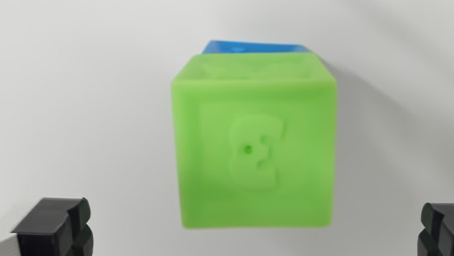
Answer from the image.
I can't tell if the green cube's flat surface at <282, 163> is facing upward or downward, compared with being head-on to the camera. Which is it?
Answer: down
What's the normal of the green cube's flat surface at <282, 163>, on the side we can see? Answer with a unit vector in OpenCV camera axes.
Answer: x=-0.08, y=0.32, z=-0.94
